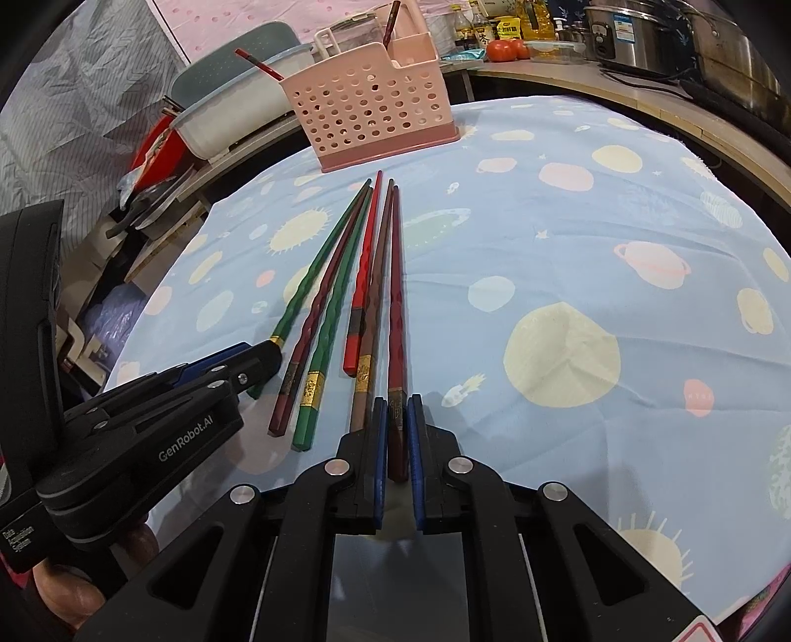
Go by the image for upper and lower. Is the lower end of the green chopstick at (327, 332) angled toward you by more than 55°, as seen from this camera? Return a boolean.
false
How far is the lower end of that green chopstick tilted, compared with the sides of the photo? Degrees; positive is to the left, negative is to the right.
15
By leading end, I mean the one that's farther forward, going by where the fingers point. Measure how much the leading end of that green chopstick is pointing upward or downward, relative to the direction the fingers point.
38° up
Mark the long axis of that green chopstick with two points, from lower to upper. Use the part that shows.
(300, 451) and (362, 214)
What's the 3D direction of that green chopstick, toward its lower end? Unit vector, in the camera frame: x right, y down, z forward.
x=-0.08, y=0.77, z=-0.63
